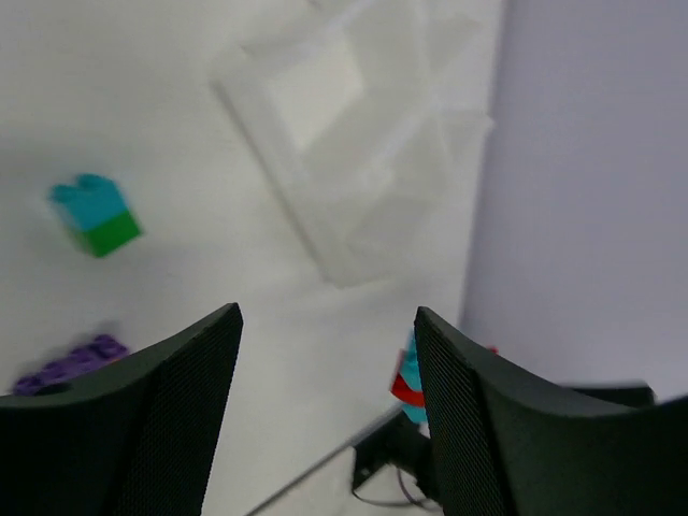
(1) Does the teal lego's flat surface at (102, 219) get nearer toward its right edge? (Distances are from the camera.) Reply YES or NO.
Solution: NO
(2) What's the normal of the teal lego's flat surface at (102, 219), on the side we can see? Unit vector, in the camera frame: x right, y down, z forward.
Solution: x=0.79, y=0.13, z=-0.59
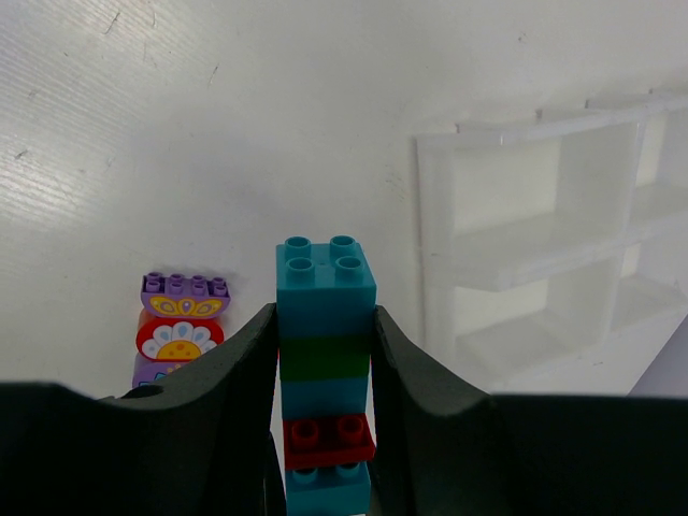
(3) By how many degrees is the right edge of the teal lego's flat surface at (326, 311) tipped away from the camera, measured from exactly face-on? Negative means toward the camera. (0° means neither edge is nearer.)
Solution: 6
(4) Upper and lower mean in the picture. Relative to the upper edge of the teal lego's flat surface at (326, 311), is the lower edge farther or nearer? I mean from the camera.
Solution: Farther
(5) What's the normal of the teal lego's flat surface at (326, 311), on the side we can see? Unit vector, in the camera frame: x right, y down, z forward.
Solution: x=0.12, y=0.43, z=-0.90
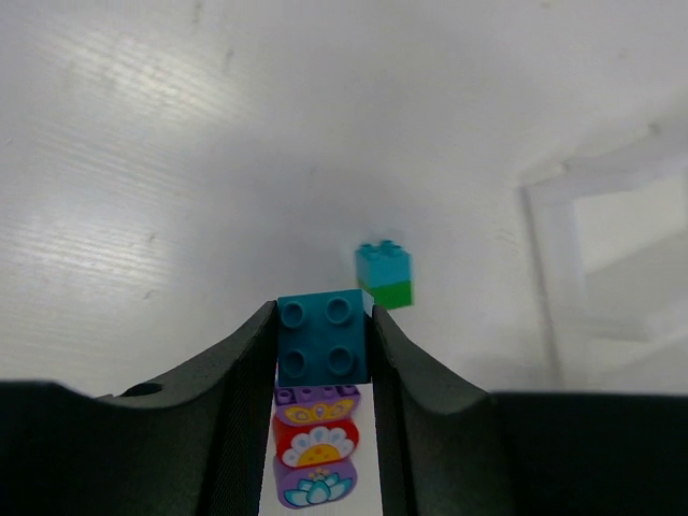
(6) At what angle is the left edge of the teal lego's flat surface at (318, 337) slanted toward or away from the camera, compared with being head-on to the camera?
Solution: Away by 9°
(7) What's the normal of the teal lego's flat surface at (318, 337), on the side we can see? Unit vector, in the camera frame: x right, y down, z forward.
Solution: x=-0.09, y=-0.25, z=-0.96
